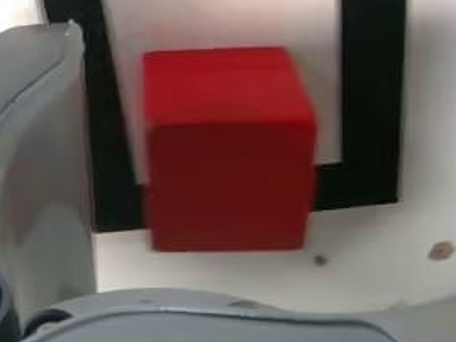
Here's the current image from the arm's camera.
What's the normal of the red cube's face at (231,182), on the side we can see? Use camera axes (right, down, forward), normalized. x=0.09, y=0.55, z=-0.83
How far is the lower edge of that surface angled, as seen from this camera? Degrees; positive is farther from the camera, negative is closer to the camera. 35
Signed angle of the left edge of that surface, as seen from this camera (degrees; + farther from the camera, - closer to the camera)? -7
